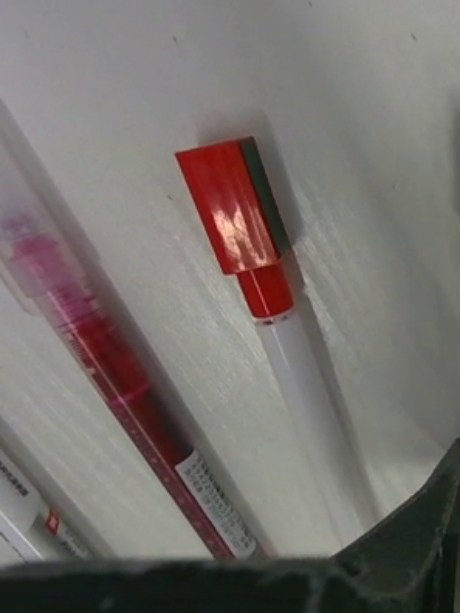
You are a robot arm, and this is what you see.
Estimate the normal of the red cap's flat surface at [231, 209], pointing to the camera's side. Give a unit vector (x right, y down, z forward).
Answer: (-0.27, 0.31, -0.91)
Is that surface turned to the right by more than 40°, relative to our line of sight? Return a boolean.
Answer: false
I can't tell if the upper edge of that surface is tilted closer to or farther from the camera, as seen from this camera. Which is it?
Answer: closer
